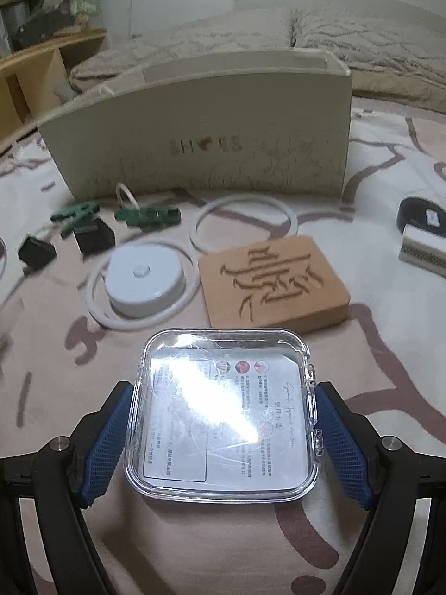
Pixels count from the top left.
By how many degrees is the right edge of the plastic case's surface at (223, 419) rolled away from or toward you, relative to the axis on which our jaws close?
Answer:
3° toward
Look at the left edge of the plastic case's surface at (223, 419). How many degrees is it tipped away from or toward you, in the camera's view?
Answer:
3° away
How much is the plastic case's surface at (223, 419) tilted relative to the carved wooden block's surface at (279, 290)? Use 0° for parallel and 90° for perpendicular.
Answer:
6°
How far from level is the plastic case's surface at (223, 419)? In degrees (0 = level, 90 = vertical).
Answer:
5°
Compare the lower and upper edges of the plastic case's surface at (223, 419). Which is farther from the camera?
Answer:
Upper
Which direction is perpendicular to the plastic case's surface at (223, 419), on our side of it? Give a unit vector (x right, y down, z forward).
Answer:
(-0.05, -0.60, -0.80)
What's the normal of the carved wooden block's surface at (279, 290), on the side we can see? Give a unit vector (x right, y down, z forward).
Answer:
(-0.13, -0.65, -0.75)
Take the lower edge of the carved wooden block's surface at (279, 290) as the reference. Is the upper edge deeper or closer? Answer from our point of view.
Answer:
Deeper
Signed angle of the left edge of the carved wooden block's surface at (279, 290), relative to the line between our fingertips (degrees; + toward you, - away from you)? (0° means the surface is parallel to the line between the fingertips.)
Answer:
-7
